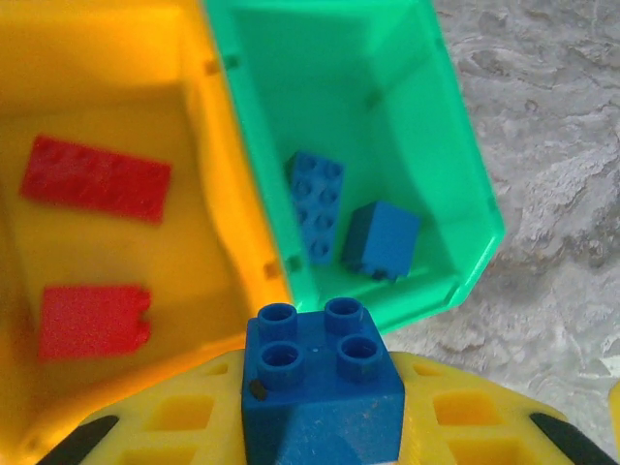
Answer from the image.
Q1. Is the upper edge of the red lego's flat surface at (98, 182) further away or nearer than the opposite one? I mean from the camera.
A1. further away

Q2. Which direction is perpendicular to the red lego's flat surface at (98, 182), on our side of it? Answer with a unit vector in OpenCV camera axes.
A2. [0.35, -0.11, -0.93]

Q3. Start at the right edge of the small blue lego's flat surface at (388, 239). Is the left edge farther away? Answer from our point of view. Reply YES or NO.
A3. NO

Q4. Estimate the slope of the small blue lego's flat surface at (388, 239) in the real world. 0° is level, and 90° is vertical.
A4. 0 degrees

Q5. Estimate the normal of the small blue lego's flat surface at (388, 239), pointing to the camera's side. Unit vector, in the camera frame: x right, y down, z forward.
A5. [0.32, -0.13, -0.94]

